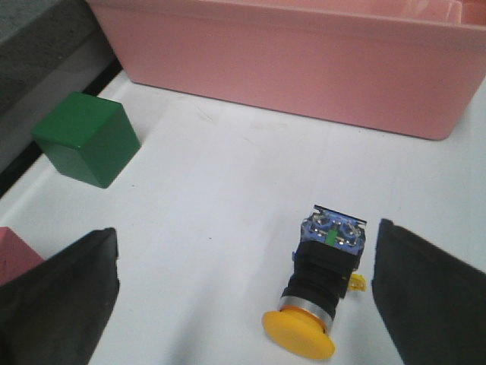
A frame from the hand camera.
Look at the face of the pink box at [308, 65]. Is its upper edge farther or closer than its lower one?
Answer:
Closer
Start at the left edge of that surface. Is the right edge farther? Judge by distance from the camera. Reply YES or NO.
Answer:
NO
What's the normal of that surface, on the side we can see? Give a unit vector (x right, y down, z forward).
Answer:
[-0.37, 0.81, -0.45]
